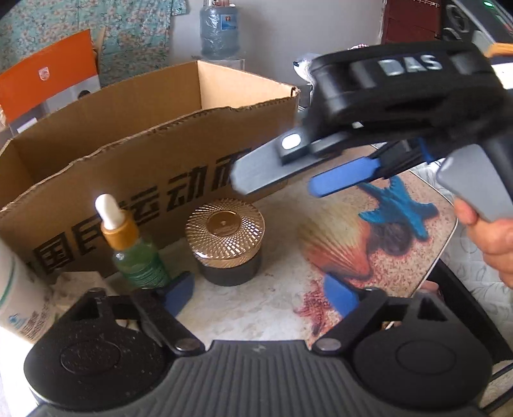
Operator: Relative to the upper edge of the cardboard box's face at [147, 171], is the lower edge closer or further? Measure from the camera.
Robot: Further.
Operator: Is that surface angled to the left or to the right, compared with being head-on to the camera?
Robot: To the right.
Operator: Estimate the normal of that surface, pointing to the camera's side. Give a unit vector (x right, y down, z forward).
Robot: (0.58, 0.62, -0.54)
